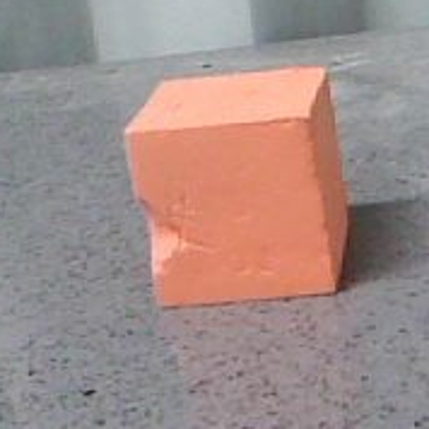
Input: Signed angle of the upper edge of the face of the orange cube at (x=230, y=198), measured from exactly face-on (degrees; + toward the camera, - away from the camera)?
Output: 23
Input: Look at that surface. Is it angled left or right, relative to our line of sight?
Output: Left.
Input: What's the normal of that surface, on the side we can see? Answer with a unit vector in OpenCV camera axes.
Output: x=-0.15, y=0.39, z=-0.91
